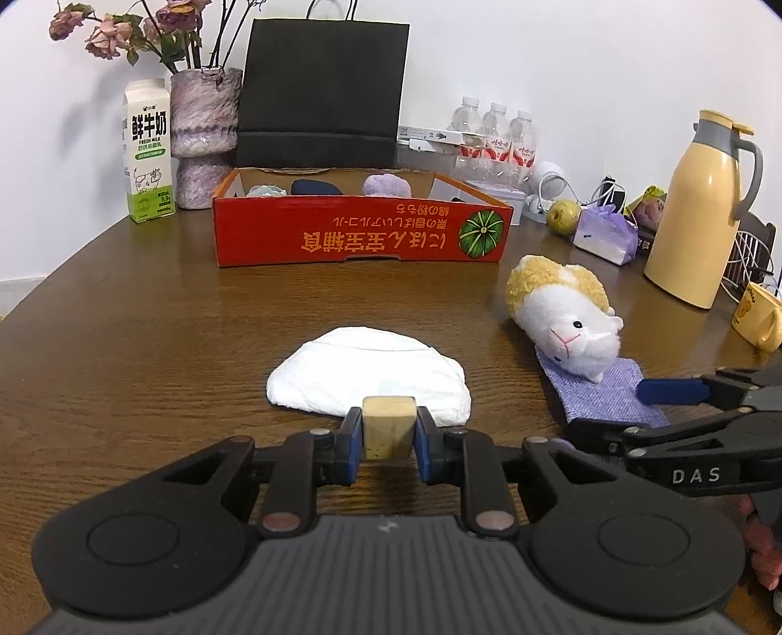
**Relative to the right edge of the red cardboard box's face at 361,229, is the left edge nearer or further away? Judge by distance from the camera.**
nearer

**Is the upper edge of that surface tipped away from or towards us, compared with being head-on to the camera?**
towards us

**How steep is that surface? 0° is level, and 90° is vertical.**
87 degrees

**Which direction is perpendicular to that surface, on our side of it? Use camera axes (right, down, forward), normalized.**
[0.29, 0.55, -0.78]

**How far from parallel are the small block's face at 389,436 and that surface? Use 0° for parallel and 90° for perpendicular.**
28 degrees

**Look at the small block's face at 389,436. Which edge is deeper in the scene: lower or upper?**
the lower edge

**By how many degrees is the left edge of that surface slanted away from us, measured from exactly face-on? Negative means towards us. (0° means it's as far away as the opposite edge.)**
-1

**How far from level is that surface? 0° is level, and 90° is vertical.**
71 degrees

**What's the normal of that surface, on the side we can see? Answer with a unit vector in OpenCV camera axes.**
[0.02, 0.20, -0.98]

